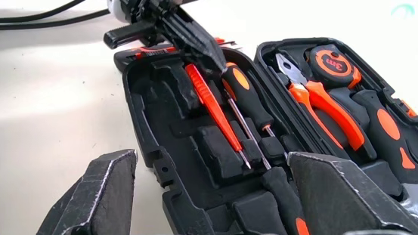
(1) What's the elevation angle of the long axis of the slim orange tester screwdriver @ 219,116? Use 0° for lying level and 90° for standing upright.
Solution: 6 degrees
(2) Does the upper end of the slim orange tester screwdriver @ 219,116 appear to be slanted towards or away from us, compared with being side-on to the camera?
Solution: away
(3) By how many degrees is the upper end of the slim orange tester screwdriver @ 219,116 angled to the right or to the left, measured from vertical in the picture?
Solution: left by 31 degrees
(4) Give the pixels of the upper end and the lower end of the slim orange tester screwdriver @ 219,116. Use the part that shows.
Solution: 187,64 and 249,167
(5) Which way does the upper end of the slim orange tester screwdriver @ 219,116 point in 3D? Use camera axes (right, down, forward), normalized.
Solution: [-0.46, -0.78, 0.43]
